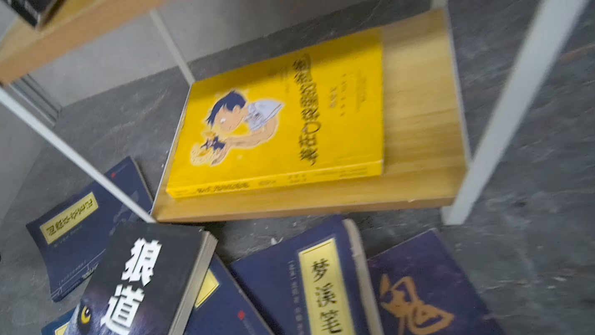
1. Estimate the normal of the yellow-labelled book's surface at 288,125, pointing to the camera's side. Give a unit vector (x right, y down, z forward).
(-0.26, -0.59, -0.77)
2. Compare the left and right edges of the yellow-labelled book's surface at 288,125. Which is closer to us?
right
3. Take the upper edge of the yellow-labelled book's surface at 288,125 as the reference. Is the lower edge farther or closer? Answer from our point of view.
closer
